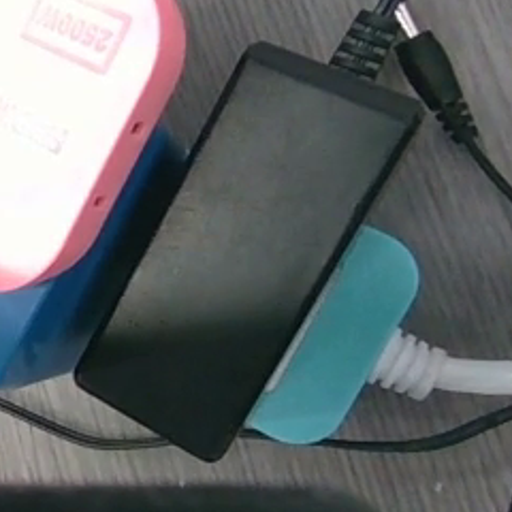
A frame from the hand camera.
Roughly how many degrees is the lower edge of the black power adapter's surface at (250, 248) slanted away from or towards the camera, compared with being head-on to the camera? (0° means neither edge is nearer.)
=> Away by 1 deg
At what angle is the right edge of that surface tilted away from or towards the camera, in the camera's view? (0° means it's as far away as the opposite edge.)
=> Towards by 6 deg
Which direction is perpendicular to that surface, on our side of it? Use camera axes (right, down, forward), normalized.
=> [-0.10, 0.02, -0.99]
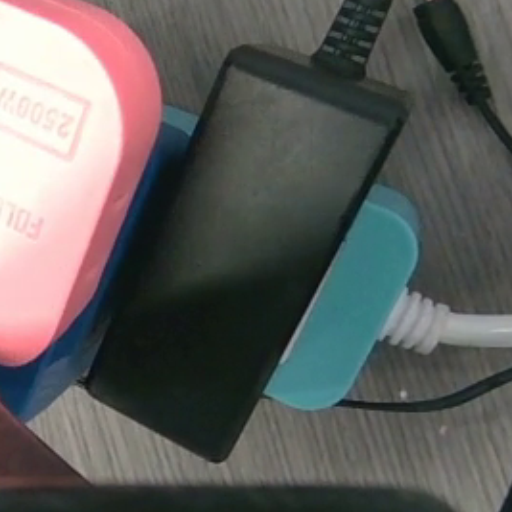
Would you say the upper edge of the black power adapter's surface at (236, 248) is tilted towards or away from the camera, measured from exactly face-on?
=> Towards
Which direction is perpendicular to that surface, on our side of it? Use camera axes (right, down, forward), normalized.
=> [-0.11, 0.17, -0.98]
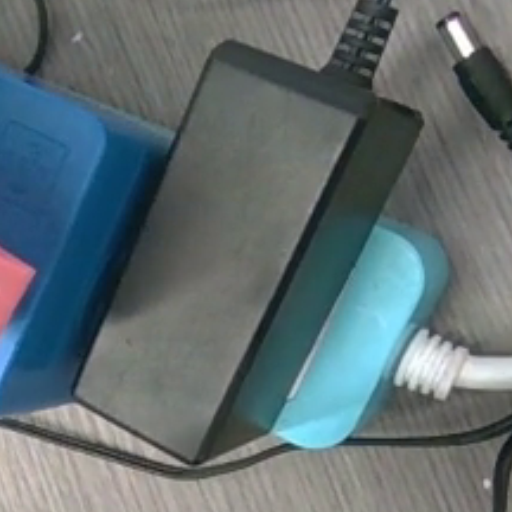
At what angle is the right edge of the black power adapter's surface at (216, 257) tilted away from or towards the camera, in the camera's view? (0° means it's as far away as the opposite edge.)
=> Towards by 20 deg
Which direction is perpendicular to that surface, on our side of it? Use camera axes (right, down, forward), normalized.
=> [-0.31, -0.01, -0.95]
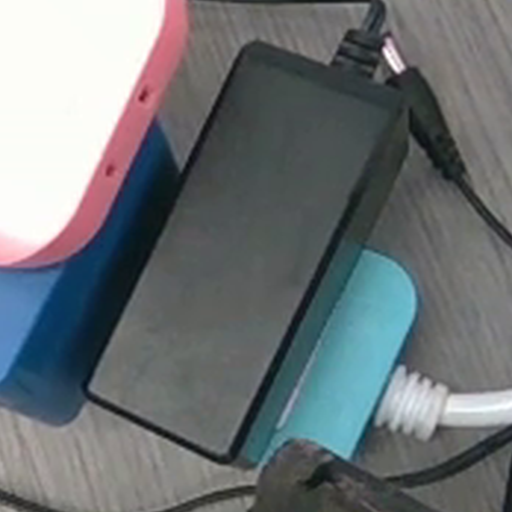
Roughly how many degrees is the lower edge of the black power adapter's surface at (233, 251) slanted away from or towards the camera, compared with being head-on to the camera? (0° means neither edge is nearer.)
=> Towards by 9 deg
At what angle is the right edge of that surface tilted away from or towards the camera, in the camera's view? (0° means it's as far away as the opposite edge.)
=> Towards by 6 deg
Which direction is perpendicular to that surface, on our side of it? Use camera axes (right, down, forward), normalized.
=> [-0.09, -0.15, -0.98]
